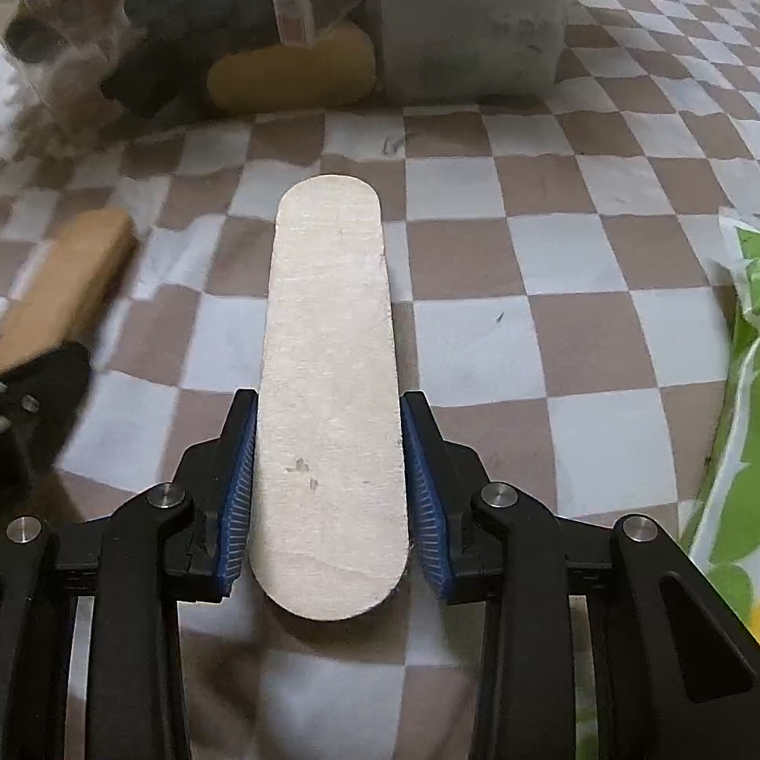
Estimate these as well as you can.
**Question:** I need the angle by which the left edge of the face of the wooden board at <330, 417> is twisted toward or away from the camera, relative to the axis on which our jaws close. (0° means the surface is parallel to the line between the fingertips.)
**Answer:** 6 deg away

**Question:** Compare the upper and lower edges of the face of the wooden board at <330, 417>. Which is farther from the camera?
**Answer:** Upper

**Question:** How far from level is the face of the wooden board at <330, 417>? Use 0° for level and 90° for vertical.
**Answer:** 4 deg

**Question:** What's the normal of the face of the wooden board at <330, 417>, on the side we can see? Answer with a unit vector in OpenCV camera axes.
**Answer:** [-0.01, -0.44, -0.90]

